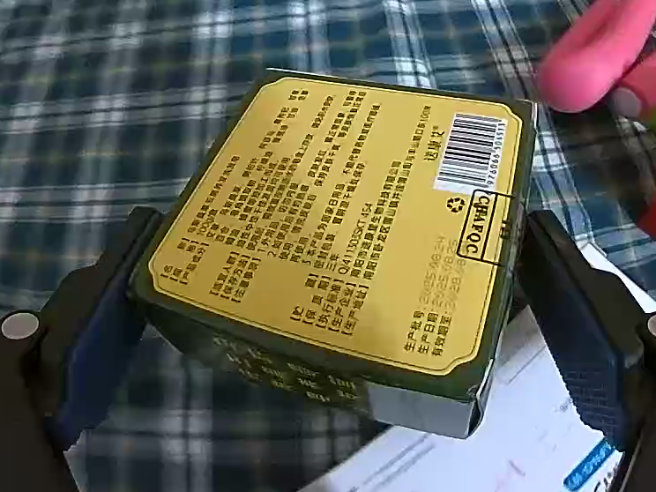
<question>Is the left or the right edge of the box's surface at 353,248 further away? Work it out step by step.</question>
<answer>Normal (right, down, forward): (-0.16, -0.51, -0.84)
Result: left</answer>
